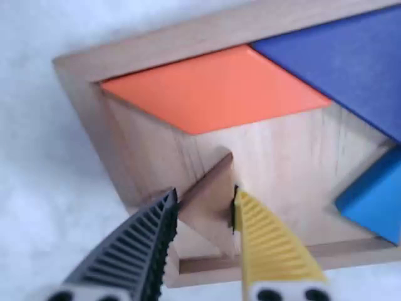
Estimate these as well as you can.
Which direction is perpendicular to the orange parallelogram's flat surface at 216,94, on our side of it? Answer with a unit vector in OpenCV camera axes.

x=-0.05, y=0.52, z=-0.86

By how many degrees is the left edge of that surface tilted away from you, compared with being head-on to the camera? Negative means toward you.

0

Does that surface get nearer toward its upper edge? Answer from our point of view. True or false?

true

